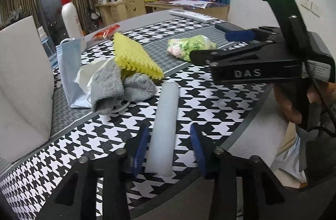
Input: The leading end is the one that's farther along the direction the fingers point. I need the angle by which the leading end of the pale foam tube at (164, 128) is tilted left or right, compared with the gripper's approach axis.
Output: 8 deg right
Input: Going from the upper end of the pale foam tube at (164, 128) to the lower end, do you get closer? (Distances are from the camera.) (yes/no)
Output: yes
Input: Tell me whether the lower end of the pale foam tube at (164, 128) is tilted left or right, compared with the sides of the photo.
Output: left
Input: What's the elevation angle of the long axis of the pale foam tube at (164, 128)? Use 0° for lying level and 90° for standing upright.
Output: 1 deg
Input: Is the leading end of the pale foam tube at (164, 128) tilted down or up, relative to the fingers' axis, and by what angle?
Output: 34 deg up
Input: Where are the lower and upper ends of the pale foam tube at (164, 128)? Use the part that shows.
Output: (157, 175) and (171, 81)
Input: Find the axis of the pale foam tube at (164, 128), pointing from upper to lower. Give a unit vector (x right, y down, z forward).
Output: x=-0.12, y=0.83, z=-0.55
